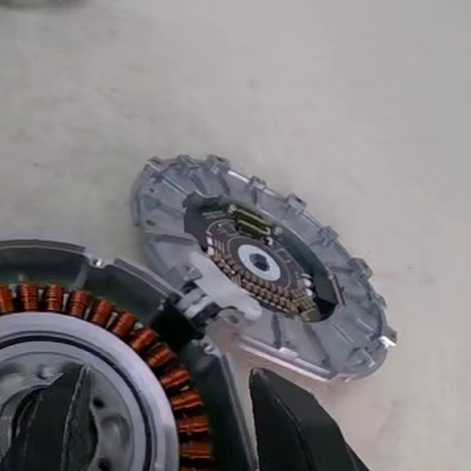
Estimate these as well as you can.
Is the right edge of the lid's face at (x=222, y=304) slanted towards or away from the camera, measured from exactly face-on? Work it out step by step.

Normal (right, down, forward): (0.55, -0.74, -0.40)
Result: away from the camera

